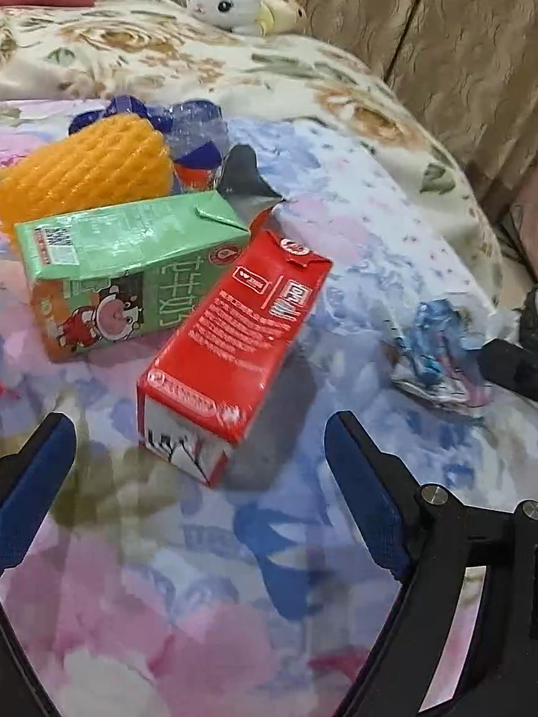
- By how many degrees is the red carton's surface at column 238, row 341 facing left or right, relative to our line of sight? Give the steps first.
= Normal (right, down, forward): x=0.30, y=-0.50, z=-0.81
Result: Right by 16°
